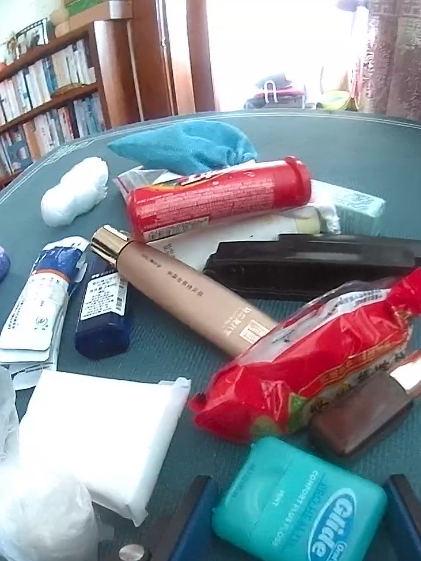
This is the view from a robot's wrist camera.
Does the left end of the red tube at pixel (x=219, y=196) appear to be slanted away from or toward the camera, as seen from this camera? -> toward
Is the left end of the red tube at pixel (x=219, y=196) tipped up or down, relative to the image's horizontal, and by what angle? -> 12 degrees down
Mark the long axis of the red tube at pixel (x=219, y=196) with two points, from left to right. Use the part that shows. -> (x=129, y=220) and (x=311, y=181)
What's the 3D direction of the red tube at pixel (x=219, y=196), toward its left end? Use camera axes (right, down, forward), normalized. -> x=-0.96, y=0.26, z=-0.12
